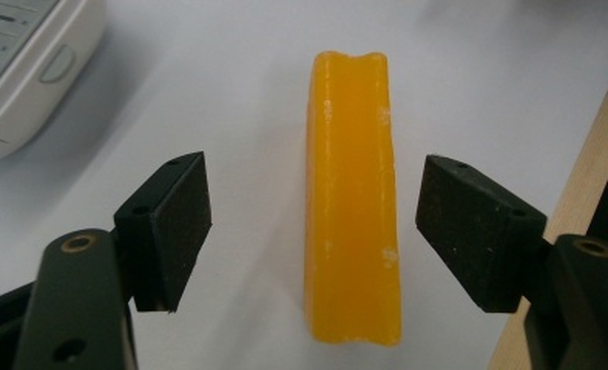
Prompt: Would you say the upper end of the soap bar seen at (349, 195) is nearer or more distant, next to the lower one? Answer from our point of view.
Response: more distant

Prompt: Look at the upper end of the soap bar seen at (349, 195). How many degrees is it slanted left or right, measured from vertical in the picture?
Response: left by 2°

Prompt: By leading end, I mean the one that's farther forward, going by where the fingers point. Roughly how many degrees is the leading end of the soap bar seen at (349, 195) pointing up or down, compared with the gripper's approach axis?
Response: up by 57°

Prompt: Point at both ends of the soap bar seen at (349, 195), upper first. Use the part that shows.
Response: (344, 51) and (353, 343)

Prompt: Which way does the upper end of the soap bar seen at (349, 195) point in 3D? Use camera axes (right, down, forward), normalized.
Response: x=0.01, y=-0.96, z=0.26

